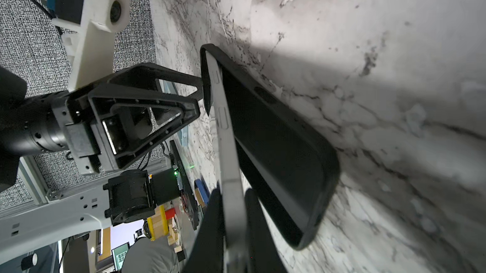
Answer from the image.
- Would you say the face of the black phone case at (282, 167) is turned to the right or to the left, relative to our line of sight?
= Left.
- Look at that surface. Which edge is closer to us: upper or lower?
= Upper.
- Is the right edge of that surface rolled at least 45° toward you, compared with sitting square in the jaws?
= Yes.
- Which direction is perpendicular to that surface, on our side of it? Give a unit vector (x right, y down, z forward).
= x=-0.84, y=0.30, z=-0.45
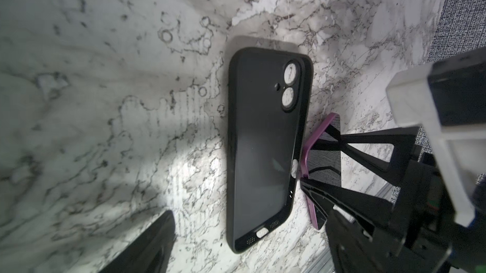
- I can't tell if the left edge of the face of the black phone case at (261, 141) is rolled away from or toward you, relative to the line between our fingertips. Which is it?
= Toward.
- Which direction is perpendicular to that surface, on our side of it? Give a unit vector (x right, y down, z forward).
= x=0.57, y=0.32, z=-0.75
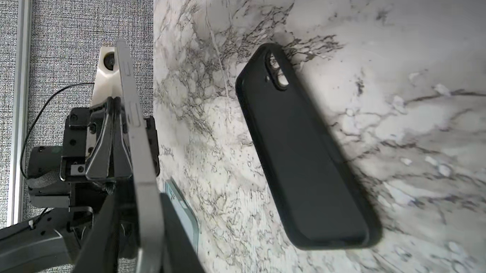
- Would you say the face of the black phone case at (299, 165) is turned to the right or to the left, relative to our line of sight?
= Left.
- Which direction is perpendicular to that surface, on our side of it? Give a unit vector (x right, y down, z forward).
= x=-0.84, y=0.07, z=-0.54
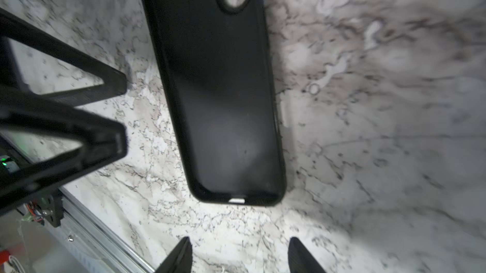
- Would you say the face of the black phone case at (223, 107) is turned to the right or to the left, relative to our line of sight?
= Left.
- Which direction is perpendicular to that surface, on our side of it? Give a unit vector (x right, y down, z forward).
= x=-0.36, y=0.23, z=-0.90
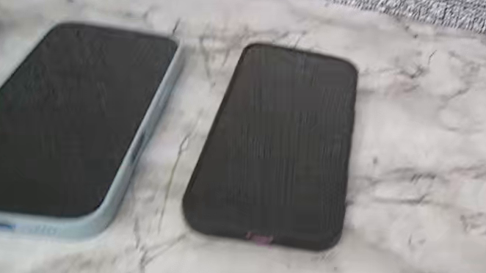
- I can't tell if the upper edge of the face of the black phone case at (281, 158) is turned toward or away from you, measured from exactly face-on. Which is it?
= Away.
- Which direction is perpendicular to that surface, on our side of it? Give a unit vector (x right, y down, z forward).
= x=0.00, y=-0.78, z=-0.63
